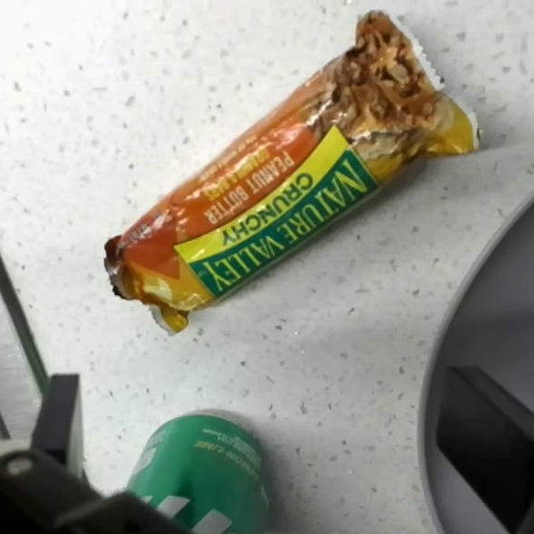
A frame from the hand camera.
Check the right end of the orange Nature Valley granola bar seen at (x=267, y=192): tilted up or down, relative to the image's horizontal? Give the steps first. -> Ends: right (x=433, y=62); left (x=124, y=303)
Result: up
